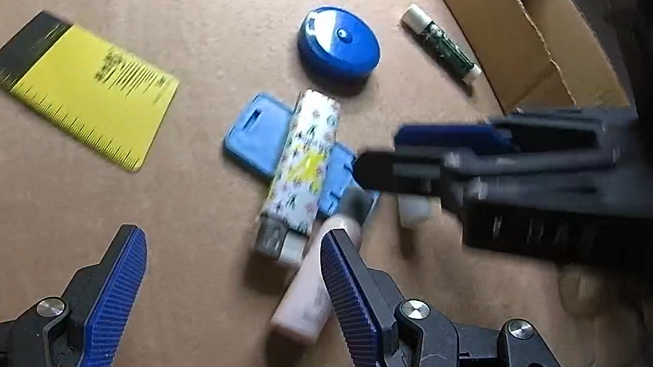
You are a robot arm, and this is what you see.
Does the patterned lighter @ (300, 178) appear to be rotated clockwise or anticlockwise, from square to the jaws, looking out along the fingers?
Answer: Clockwise
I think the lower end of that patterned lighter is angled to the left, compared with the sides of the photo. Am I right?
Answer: Yes
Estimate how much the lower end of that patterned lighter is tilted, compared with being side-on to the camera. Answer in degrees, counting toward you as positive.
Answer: 24
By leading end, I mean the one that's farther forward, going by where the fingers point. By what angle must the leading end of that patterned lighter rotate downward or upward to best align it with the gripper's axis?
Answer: Turn it downward by 47°
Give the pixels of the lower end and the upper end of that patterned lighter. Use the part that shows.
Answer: (272, 261) and (325, 93)
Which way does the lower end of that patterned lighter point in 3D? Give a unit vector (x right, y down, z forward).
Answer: [-0.24, 0.88, -0.40]
